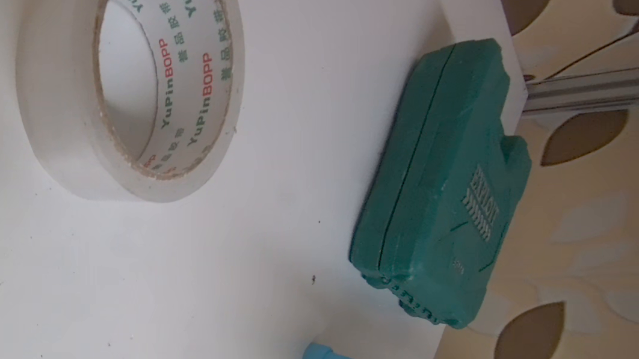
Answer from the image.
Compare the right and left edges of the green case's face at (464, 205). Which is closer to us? Left
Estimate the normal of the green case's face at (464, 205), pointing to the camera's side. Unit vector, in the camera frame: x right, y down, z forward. x=0.89, y=0.05, z=-0.45
